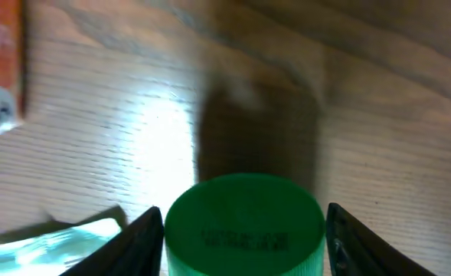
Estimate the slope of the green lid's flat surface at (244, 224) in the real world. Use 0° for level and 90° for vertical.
79°
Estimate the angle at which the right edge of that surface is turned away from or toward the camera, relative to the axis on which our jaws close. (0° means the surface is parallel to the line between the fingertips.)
1° toward
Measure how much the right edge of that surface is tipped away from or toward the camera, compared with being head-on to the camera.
0°
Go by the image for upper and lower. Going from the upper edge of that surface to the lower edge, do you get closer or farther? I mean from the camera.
Closer
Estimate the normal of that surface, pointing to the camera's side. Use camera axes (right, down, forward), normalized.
(-0.05, -0.82, -0.57)
